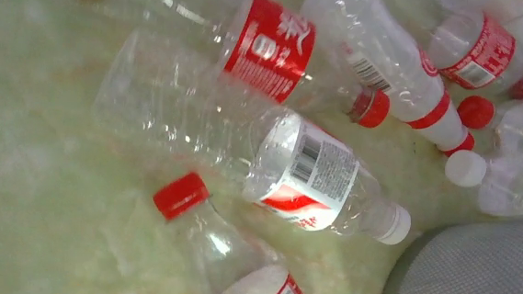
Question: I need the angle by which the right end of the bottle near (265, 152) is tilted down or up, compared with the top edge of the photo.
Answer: down by 30°

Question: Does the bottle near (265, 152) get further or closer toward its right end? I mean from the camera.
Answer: further

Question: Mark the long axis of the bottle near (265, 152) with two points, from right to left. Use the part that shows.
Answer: (406, 235) and (113, 64)

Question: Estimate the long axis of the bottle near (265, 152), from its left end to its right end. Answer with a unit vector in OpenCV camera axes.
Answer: [0.83, 0.49, 0.26]

